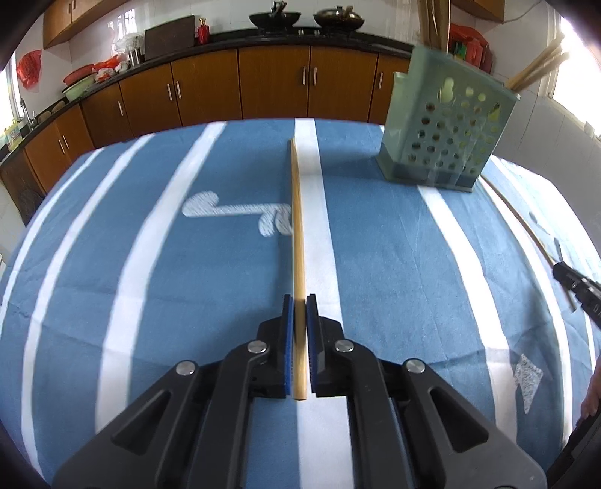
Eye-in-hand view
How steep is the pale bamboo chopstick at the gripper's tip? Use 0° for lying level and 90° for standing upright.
4°
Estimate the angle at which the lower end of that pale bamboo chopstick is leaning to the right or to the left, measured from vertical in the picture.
Right by 2°
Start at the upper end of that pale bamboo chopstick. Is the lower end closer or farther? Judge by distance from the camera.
Closer
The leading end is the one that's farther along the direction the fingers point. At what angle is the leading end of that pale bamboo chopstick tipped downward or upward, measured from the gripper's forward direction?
Up by 33°
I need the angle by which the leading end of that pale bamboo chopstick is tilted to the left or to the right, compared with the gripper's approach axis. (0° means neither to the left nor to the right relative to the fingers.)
Left by 2°
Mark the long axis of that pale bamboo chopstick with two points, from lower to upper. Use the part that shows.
303,400 and 294,138
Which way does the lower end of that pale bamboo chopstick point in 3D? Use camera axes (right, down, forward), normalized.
x=0.03, y=0.74, z=-0.67
